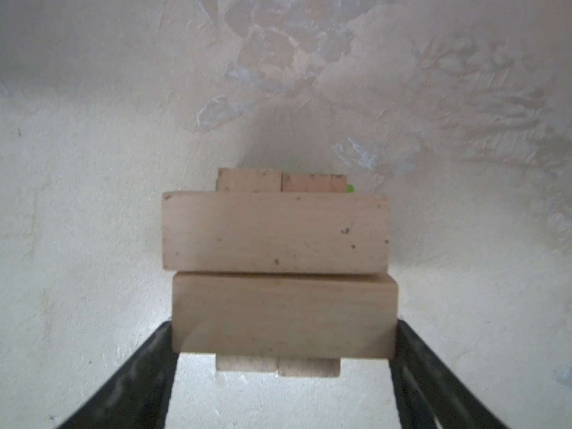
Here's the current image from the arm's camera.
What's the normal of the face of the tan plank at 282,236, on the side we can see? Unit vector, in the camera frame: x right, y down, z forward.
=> [0.00, 0.13, -0.99]
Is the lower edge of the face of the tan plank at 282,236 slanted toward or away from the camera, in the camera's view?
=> Away from the camera
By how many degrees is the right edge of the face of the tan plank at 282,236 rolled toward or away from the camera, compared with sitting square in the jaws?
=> 1 degree toward the camera
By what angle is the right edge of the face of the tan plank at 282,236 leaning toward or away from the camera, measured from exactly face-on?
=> 1 degree toward the camera
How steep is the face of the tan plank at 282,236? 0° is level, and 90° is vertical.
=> 1 degree
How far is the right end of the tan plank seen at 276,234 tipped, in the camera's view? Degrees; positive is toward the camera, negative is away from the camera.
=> 2
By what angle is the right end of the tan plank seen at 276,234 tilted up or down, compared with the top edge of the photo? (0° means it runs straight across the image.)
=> 1 degree down
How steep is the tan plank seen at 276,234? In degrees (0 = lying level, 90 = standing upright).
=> 0 degrees
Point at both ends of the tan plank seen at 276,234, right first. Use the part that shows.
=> 390,235 and 159,233
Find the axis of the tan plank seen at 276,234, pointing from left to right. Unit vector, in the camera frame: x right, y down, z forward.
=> [1.00, 0.01, 0.00]
